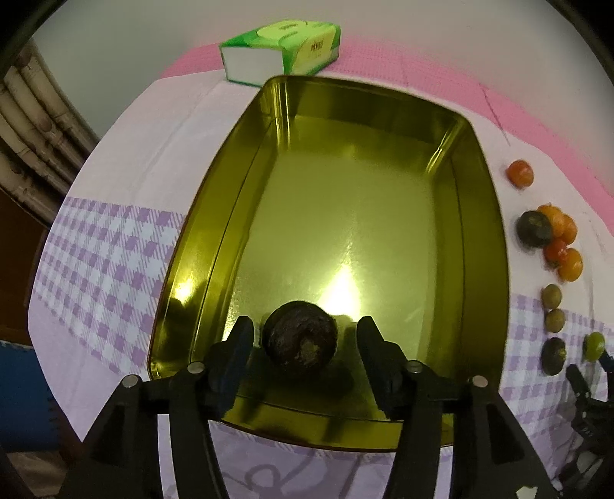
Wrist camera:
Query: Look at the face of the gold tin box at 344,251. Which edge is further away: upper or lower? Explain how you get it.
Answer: Normal (right, down, forward): [0.00, -0.35, -0.94]
Result: upper
